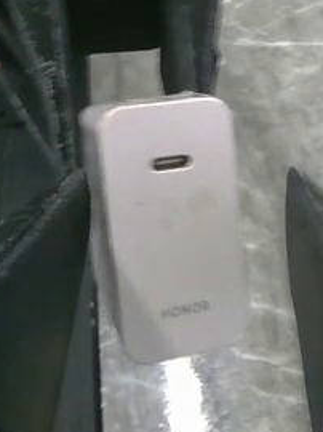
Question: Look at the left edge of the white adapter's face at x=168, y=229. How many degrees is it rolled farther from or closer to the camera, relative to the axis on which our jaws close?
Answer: Closer to the camera by 15 deg

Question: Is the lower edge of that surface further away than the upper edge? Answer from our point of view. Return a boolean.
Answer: True

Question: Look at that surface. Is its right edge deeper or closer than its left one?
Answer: Deeper

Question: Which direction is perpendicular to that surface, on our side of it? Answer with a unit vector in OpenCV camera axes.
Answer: x=0.18, y=0.19, z=-0.97

